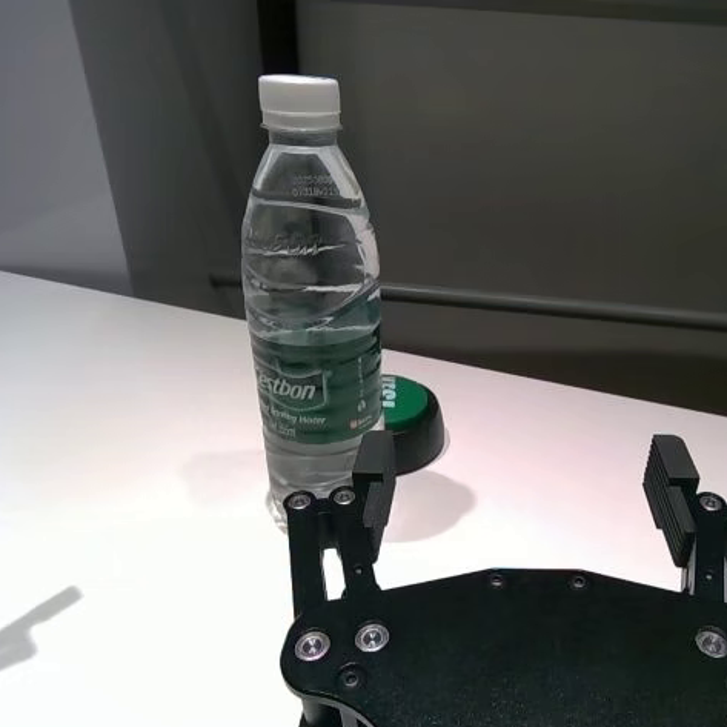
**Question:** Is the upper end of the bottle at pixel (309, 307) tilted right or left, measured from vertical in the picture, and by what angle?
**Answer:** left by 2°

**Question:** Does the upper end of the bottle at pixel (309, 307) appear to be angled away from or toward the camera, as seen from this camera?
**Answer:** toward the camera

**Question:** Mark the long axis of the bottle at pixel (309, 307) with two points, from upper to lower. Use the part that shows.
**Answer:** (300, 76) and (318, 522)

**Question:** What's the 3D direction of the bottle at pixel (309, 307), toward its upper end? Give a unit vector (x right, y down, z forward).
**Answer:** [0.00, -0.93, -0.38]

